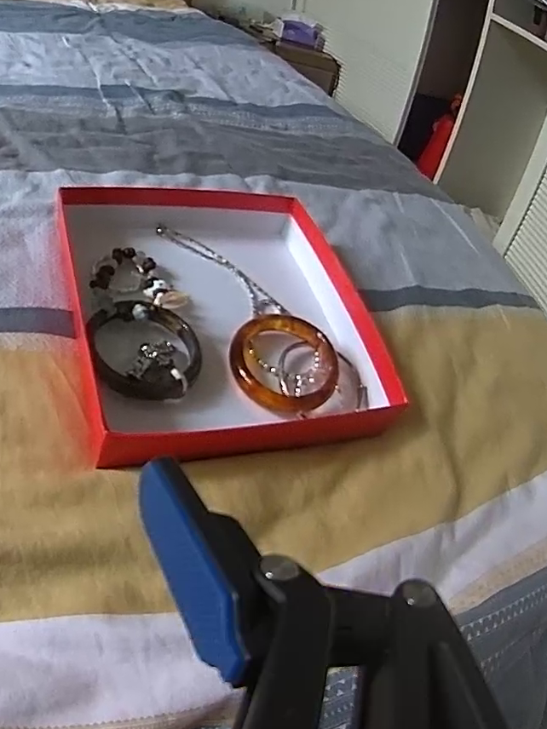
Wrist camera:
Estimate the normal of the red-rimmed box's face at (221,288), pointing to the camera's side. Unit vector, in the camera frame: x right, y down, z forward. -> (0.39, -0.60, -0.70)
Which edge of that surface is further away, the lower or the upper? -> Upper
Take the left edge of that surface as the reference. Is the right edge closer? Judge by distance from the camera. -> No
